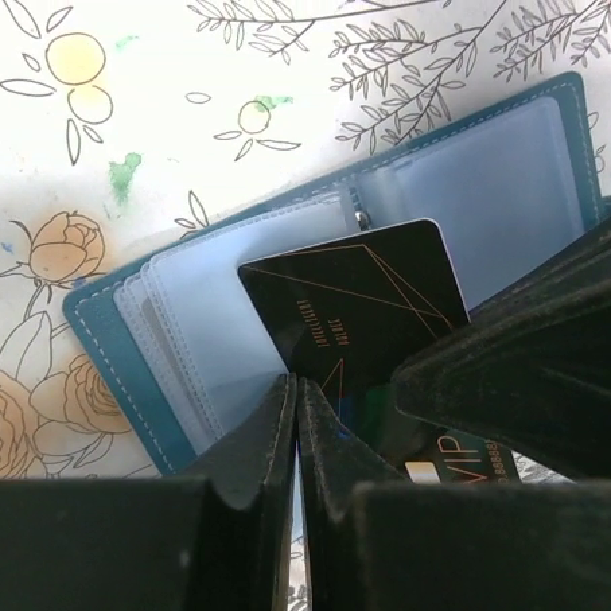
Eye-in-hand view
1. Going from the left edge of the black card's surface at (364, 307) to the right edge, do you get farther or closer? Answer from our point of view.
Closer.
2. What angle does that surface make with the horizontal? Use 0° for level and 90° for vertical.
47°.
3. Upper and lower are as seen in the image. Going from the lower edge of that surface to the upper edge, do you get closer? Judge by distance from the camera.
Yes.
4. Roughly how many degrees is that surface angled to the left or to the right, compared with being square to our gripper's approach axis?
To the left by 25°.
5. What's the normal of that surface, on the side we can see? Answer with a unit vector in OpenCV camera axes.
(-0.42, 0.53, -0.74)
